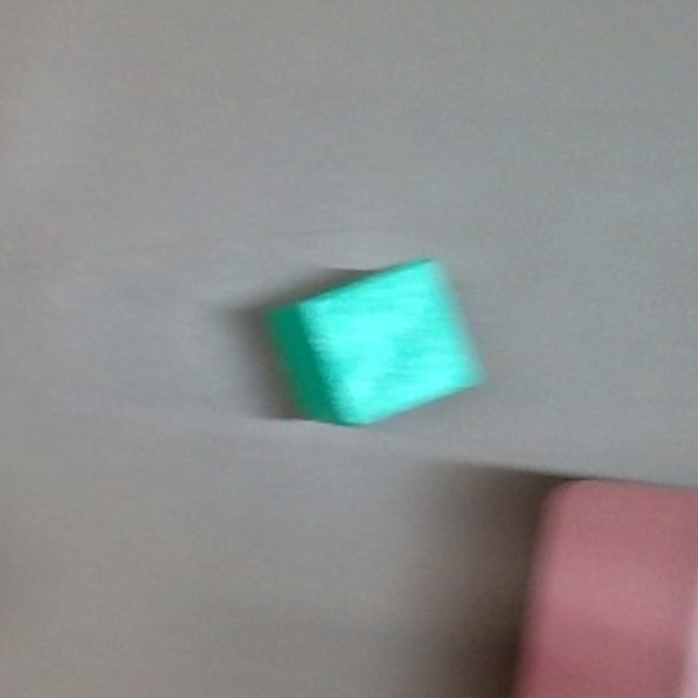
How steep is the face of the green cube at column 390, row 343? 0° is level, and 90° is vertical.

2 degrees

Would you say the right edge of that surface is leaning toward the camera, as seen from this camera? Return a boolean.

false

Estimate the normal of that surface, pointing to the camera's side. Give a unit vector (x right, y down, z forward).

[0.36, -0.04, -0.93]

